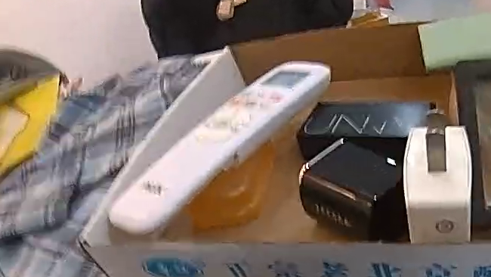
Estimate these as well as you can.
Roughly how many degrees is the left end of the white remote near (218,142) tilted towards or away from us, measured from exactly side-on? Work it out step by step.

Ends: left (120,232); right (326,64)
Axis, right to left (right, down, forward): x=-0.66, y=0.53, z=-0.53
Result: 31° towards.

